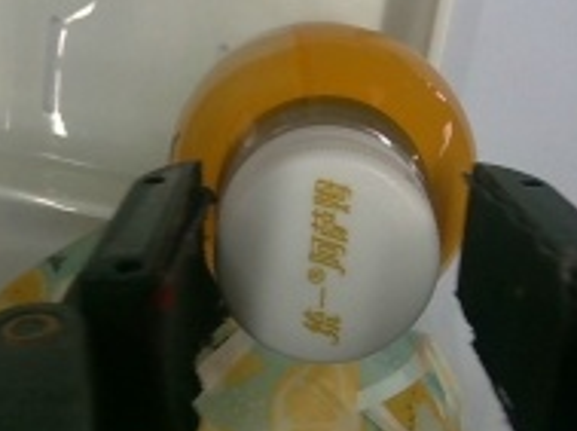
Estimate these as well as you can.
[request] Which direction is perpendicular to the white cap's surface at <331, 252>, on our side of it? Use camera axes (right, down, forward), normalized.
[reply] x=-0.05, y=0.33, z=-0.94
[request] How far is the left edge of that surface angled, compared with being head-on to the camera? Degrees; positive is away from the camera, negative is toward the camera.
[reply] 0
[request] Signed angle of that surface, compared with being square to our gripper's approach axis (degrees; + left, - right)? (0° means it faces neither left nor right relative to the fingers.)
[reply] 4
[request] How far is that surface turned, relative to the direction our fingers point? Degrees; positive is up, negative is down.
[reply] 0
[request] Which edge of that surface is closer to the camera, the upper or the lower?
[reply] upper
